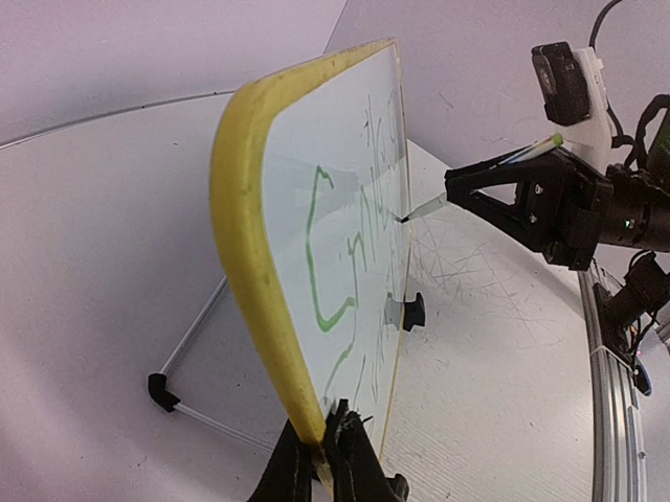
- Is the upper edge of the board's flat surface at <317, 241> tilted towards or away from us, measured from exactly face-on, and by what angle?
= 0 degrees
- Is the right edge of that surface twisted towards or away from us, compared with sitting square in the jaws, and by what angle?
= Away from us by 73 degrees
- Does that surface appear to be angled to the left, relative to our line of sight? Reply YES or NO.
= NO
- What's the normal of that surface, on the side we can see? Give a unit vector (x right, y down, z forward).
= (0.96, 0.01, -0.27)
